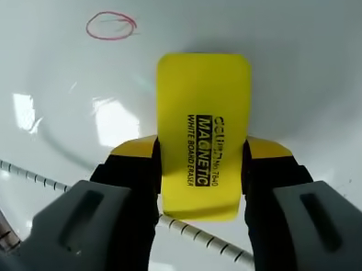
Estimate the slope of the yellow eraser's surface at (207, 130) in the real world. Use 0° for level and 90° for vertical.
3 degrees.
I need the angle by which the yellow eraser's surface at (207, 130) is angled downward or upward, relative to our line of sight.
17 degrees downward.
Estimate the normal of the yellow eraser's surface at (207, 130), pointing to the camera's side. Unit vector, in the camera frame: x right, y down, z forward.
x=-0.09, y=0.32, z=-0.94
